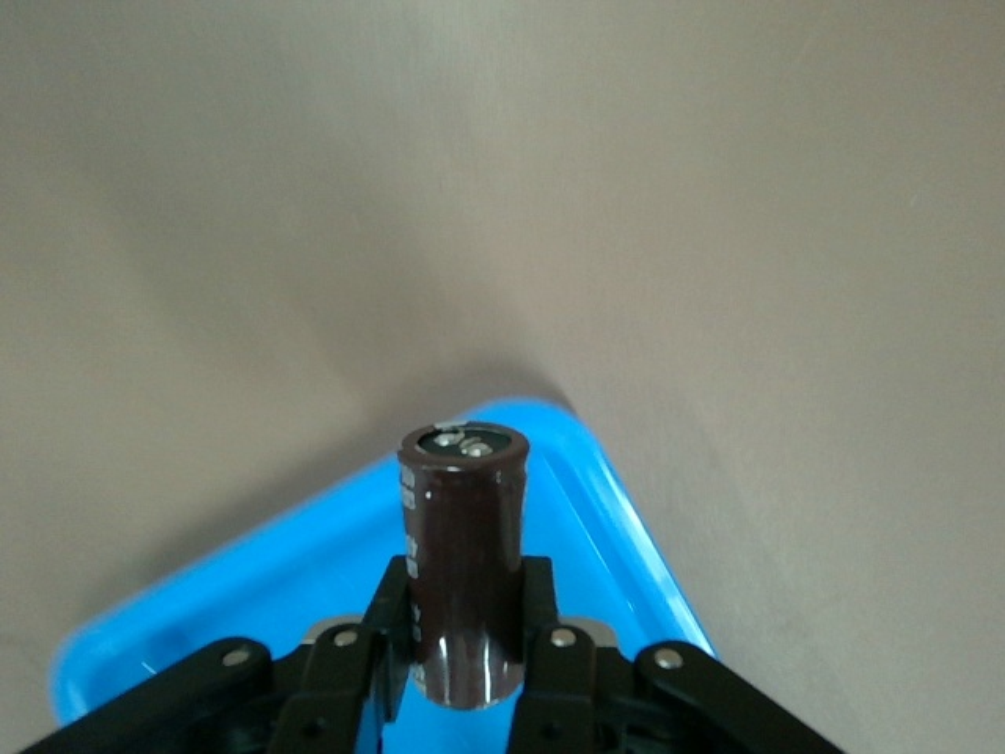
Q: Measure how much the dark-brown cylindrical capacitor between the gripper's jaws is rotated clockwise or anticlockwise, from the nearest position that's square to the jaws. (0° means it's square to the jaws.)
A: 2° clockwise
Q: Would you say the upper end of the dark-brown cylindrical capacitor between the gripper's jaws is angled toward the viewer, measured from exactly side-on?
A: Yes
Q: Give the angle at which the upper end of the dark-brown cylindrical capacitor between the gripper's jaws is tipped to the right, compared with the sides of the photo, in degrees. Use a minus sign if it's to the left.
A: 0
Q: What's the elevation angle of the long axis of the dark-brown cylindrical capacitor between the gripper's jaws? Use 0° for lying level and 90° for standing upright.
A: 7°
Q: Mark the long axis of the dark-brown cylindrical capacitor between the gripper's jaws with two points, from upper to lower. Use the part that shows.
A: (465, 424) and (466, 709)
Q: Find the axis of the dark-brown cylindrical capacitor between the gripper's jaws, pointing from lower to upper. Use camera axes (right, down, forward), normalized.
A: x=0.01, y=-0.97, z=-0.25
